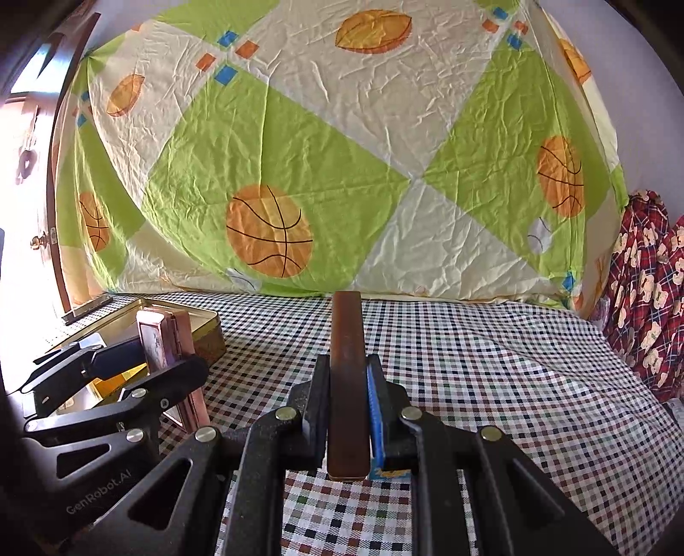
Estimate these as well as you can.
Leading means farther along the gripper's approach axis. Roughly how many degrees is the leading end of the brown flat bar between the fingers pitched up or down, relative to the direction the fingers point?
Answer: 25 degrees up.
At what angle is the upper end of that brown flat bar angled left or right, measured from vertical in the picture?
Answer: 1 degree left.
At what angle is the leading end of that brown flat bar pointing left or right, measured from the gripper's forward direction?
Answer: 0 degrees.
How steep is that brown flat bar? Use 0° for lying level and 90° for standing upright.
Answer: 18 degrees.
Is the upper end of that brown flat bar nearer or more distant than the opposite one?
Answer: More distant.
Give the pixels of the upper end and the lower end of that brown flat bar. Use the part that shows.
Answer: [347, 291] and [350, 481]
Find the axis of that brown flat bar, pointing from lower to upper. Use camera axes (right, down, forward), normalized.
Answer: (0.00, -0.59, 0.81)
